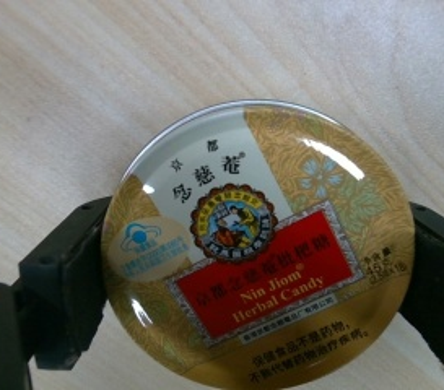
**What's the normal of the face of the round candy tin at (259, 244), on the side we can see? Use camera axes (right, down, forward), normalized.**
[0.02, 0.25, -0.97]

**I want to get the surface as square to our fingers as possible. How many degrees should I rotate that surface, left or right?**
0°.

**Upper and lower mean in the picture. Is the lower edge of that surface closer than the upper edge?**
No.

